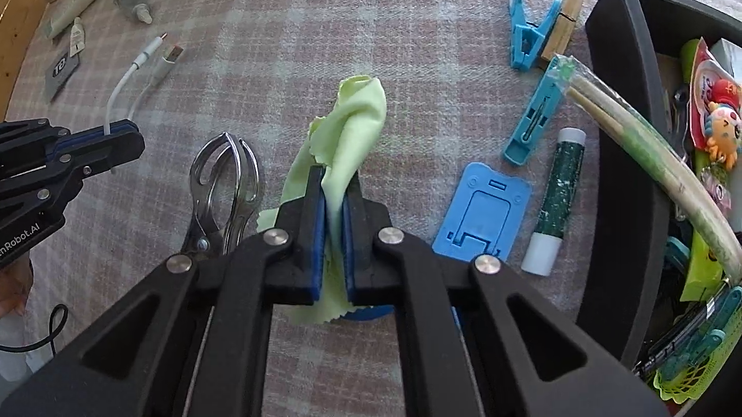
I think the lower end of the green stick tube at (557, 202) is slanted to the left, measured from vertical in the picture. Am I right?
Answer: yes
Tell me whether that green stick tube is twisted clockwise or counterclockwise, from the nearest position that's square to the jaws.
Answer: clockwise
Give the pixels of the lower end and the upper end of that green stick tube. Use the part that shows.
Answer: (533, 275) and (572, 128)
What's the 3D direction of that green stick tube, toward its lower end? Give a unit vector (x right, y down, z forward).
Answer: [-0.36, 0.93, 0.04]
